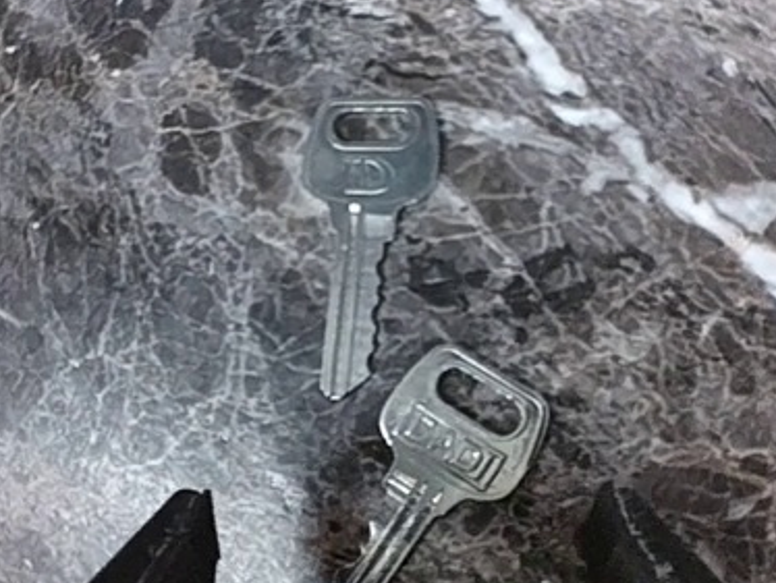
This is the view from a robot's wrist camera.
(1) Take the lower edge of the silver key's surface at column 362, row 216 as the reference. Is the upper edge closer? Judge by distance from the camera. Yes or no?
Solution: no
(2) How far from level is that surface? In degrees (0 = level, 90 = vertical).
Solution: 3°
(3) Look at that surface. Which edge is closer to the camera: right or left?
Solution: right
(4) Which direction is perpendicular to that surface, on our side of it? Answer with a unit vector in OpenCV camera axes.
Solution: [-0.26, -0.08, -0.96]
